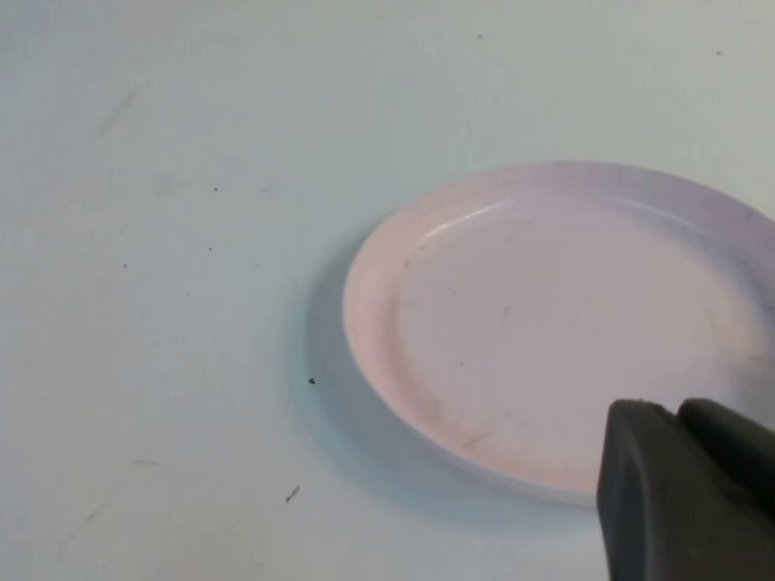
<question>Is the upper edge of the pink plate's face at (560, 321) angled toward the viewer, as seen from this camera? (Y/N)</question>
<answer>N</answer>
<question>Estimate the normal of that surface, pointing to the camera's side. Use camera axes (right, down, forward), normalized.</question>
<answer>(-0.06, -0.73, -0.68)</answer>
